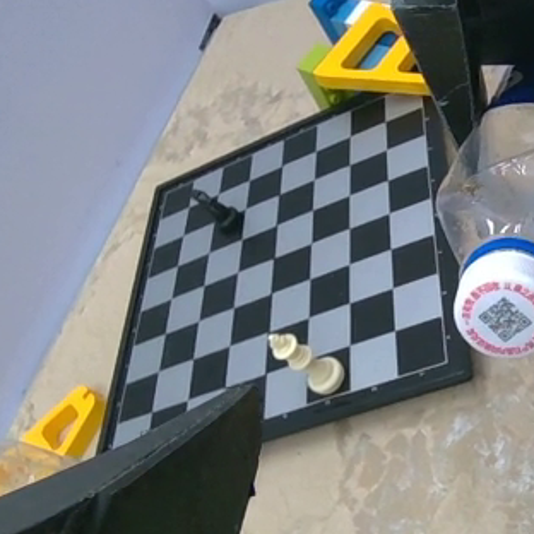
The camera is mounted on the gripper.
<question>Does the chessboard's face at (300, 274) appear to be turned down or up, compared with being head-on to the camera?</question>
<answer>up</answer>
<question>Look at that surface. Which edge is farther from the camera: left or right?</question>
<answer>the left edge</answer>
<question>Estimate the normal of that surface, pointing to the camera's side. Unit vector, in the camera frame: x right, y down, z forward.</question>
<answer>(-0.61, -0.52, -0.61)</answer>
